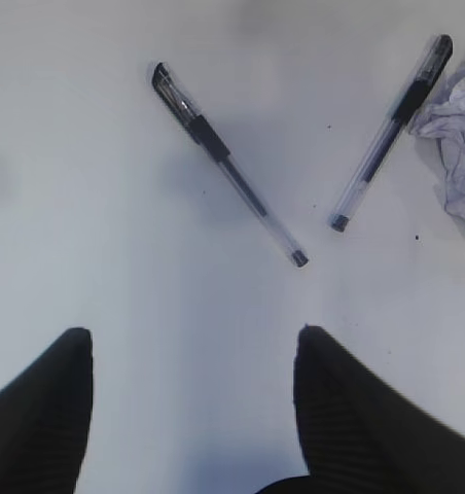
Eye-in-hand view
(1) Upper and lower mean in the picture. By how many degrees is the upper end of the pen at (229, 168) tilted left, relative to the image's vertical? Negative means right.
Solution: 38
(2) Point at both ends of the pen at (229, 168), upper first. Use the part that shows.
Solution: (153, 68) and (304, 265)
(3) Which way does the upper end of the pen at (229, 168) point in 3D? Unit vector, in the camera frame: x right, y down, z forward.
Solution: x=-0.60, y=-0.77, z=-0.21
